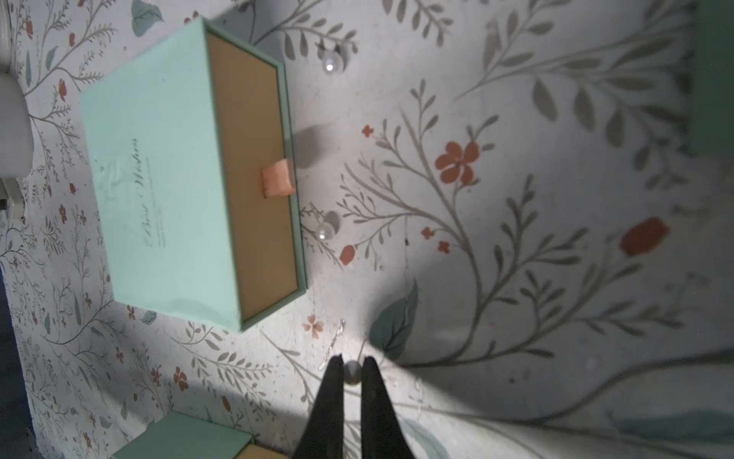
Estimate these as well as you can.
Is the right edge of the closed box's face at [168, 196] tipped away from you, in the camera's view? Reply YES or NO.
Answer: NO
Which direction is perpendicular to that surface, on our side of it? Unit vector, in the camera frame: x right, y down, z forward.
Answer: [-0.41, 0.15, -0.90]
